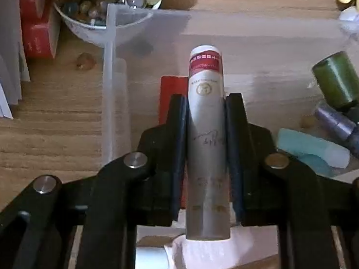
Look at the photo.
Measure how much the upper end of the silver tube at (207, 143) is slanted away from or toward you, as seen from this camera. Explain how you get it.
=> Ends: upper (205, 45); lower (210, 241)
Axis, lower to upper (right, down, forward): [0.04, -0.86, 0.51]
Result: 32 degrees away from me
